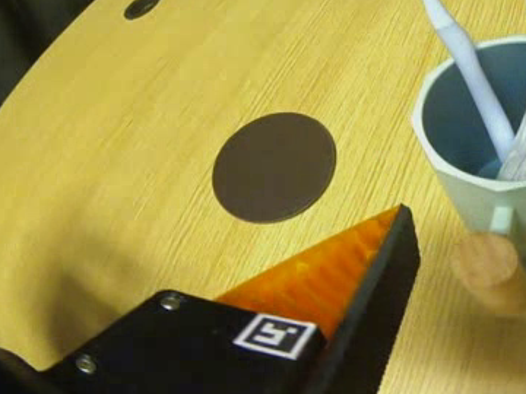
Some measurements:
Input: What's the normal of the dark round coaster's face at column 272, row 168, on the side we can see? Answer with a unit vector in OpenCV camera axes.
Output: (-0.48, -0.40, -0.78)
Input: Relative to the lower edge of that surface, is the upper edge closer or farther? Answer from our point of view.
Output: farther
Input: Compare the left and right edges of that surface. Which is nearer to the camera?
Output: right
